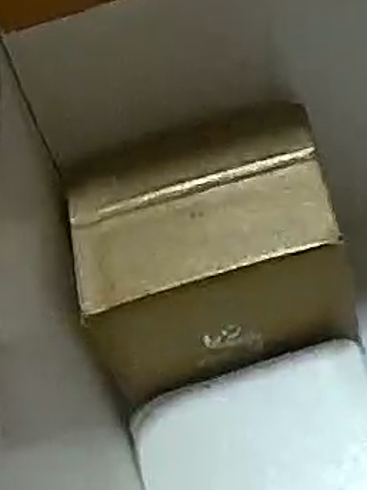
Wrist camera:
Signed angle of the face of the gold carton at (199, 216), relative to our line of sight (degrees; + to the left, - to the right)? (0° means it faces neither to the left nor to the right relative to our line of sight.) 14
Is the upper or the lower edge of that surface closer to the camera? lower
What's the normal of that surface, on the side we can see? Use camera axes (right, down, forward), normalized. x=-0.20, y=-0.58, z=-0.79
